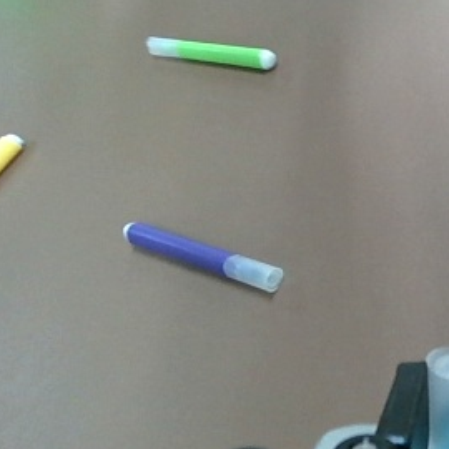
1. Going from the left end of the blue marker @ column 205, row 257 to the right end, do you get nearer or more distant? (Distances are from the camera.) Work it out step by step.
Ends: right column 280, row 282; left column 123, row 229
Axis, left to right (right, down, forward): x=0.69, y=0.24, z=-0.68
Result: nearer
